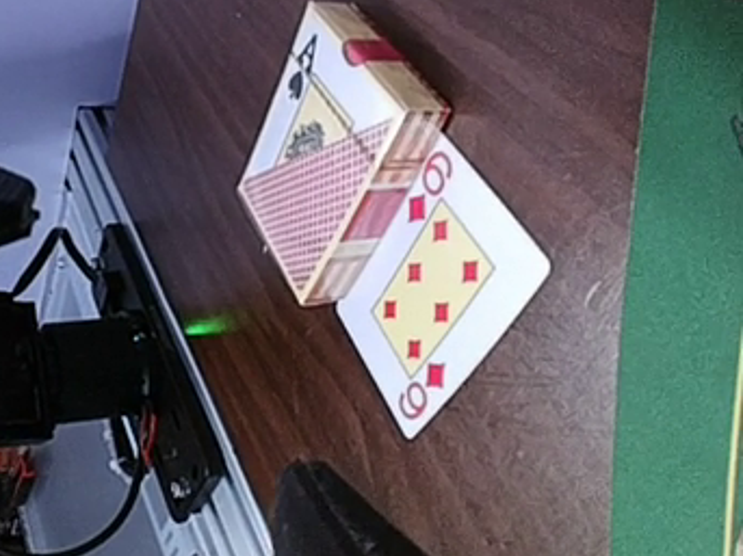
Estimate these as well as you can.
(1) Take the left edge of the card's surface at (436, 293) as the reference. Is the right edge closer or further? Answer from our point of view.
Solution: closer
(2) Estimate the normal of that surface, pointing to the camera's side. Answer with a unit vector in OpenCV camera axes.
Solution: [-0.78, 0.11, -0.62]
